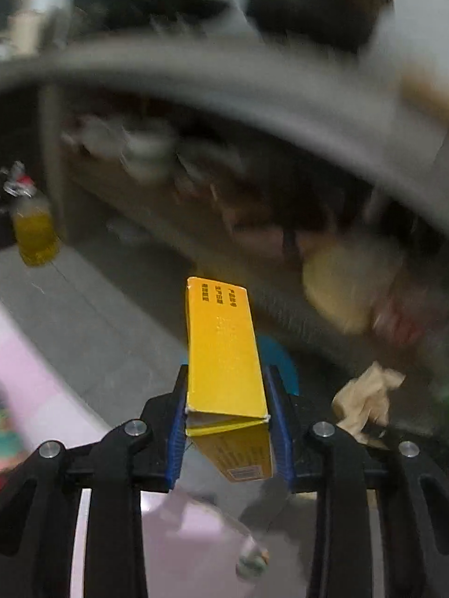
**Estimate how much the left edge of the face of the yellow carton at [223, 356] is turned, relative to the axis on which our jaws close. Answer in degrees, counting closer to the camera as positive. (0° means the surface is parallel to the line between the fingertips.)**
9

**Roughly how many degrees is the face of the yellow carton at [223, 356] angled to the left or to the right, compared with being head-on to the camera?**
right by 12°

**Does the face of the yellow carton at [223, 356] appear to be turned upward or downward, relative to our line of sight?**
up

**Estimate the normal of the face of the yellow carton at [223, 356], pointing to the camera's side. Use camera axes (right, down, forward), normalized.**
x=0.17, y=-0.69, z=-0.70

